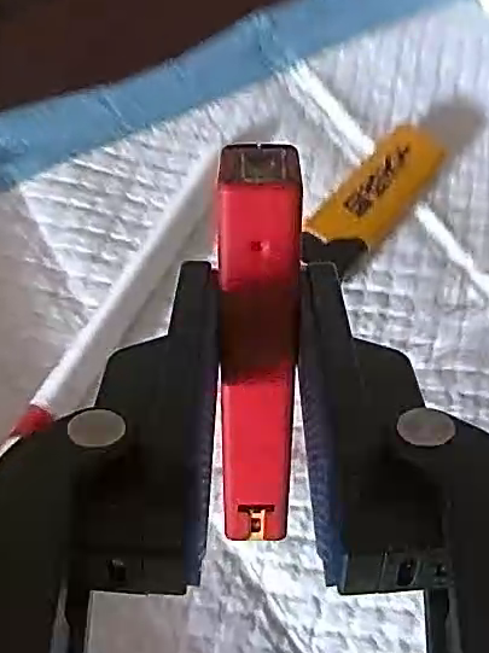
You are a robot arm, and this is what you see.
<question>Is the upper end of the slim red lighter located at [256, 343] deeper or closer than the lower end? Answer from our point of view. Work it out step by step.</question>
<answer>Ends: upper [252, 144]; lower [261, 541]
Axis, lower to upper (right, down, forward): x=-0.02, y=-0.89, z=-0.45
Result: closer</answer>
